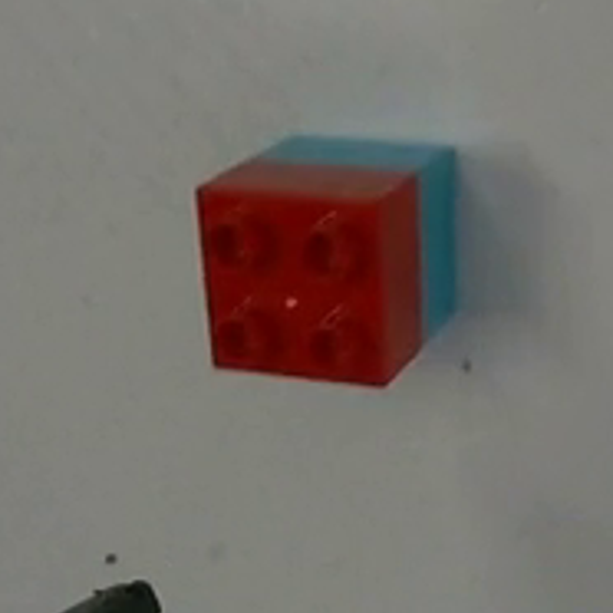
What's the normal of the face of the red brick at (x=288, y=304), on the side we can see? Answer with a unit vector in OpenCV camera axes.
[-0.33, 0.22, -0.92]
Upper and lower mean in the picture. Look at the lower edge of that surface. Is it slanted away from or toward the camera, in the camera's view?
Away
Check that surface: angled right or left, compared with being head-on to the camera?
Left
